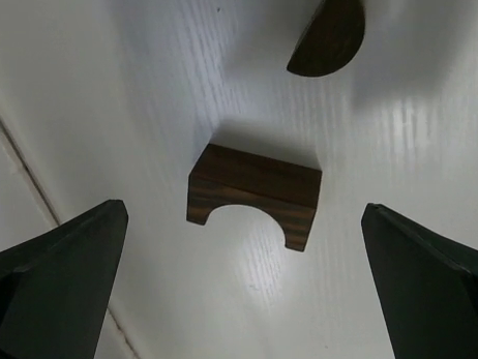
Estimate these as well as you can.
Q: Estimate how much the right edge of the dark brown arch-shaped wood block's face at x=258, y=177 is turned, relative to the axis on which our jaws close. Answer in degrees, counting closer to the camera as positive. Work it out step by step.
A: Normal (right, down, forward): [0.08, -0.73, -0.68]
Line between the fingertips: [1.00, -0.01, -0.02]
Result: -5
